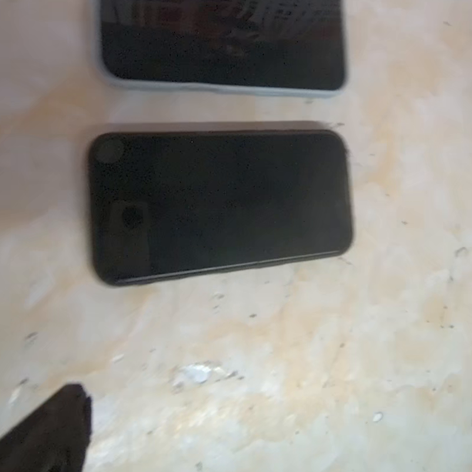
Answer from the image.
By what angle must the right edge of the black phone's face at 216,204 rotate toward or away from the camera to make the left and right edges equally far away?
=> Turn it toward the camera by 12 degrees.
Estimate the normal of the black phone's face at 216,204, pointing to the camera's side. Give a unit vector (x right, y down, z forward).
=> (0.26, 0.03, -0.97)
